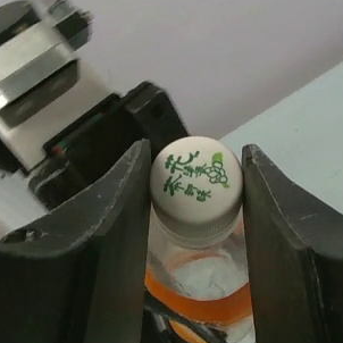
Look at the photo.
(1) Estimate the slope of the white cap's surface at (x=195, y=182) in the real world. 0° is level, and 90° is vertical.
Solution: 36°
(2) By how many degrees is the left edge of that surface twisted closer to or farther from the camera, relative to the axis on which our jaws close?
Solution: 9° farther
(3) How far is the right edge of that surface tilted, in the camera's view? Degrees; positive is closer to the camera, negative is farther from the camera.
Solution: 10
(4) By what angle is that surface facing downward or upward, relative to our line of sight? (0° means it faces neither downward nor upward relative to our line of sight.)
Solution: 10° up
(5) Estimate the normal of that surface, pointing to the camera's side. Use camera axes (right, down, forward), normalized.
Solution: x=-0.23, y=-0.20, z=-0.95
